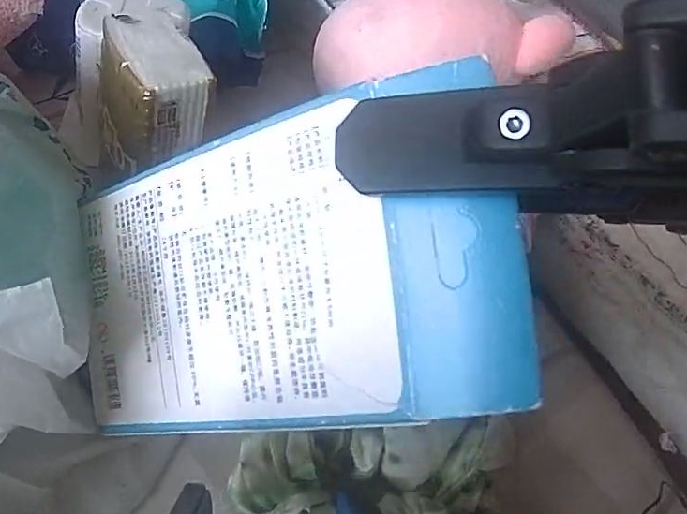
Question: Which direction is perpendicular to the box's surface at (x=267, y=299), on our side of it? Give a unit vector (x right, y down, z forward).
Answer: [-0.54, -0.05, -0.84]

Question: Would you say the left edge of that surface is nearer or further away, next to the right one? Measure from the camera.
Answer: Further away.

